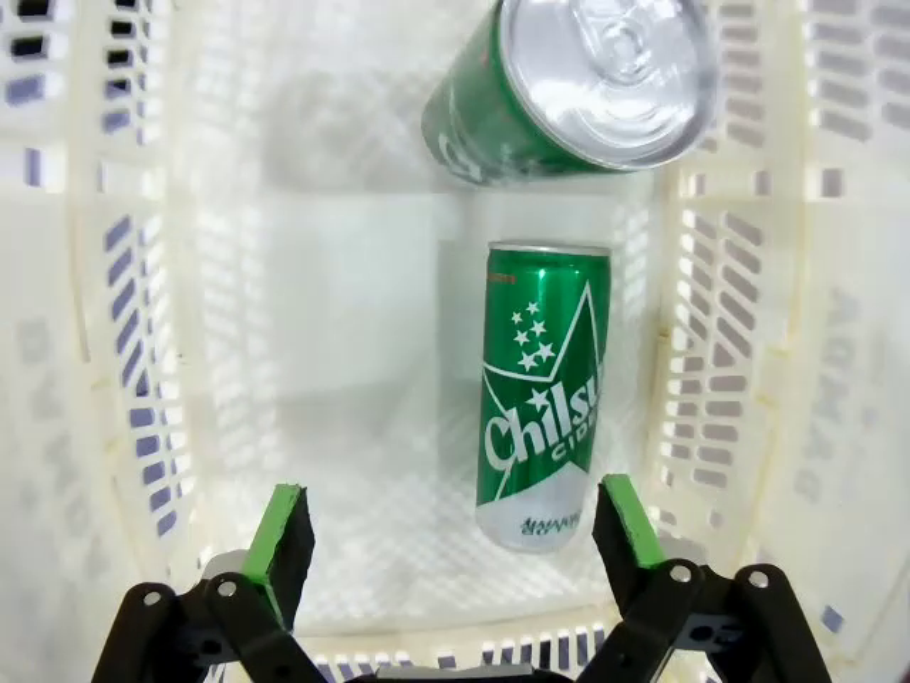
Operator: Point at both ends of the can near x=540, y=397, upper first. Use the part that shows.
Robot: x=551, y=242 and x=524, y=551
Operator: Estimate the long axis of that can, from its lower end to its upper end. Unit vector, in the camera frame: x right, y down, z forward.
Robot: (0.03, -0.97, -0.25)
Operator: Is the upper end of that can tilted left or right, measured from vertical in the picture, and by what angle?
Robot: 5 deg right.
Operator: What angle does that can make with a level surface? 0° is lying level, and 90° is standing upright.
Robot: 1 deg.
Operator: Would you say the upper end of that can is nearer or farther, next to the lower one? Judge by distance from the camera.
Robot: Nearer.
